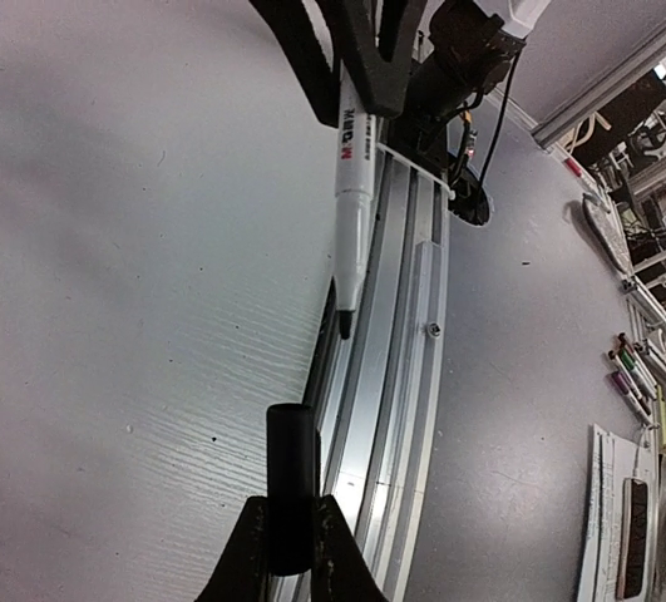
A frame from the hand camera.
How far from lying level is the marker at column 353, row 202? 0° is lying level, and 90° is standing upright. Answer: 19 degrees
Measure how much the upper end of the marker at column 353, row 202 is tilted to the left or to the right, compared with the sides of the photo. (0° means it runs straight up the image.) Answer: 2 degrees to the right
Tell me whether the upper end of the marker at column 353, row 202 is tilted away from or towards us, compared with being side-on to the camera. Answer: Away from us
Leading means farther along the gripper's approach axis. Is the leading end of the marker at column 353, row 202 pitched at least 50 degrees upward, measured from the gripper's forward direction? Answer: Yes
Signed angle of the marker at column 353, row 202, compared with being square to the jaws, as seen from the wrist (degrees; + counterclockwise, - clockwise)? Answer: -5
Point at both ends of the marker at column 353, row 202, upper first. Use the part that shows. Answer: column 356, row 66 and column 346, row 338
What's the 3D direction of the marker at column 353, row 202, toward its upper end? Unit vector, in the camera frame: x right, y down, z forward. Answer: x=0.06, y=-0.99, z=0.09
